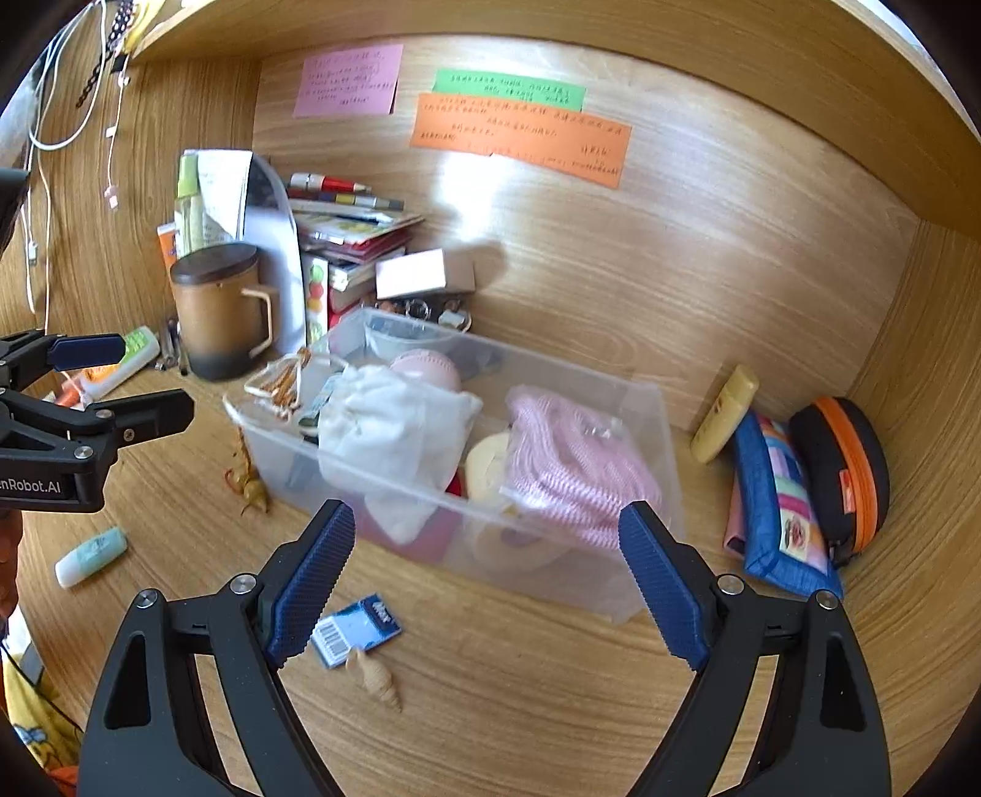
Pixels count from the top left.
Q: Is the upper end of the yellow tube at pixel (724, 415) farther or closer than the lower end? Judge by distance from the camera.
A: Closer.
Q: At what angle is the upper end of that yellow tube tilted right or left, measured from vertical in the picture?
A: 30 degrees right.
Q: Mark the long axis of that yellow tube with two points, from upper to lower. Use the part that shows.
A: (750, 368) and (697, 461)
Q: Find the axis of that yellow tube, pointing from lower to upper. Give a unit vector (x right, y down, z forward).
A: (0.16, -0.80, -0.58)
